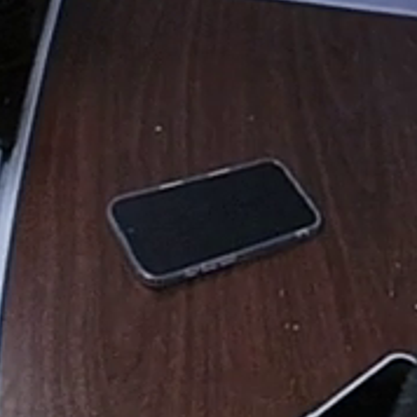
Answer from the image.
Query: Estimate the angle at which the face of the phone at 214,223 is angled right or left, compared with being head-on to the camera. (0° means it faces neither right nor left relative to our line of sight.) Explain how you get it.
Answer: Normal (right, down, forward): (0.13, -0.63, -0.77)
Result: right by 9°
